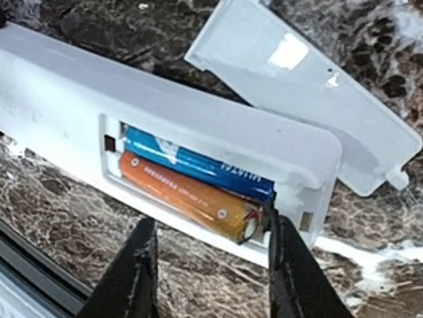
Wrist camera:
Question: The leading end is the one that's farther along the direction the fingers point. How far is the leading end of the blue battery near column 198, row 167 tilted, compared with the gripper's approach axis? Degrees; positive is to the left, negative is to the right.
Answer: 62

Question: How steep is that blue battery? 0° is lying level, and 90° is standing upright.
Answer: 0°

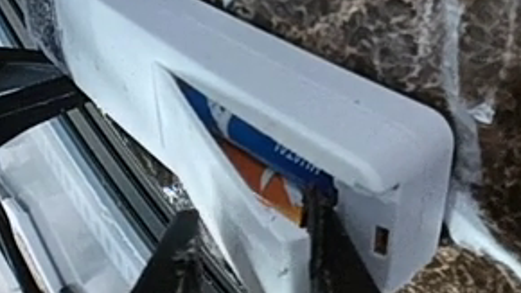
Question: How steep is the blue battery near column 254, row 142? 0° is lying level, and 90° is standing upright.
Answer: 2°

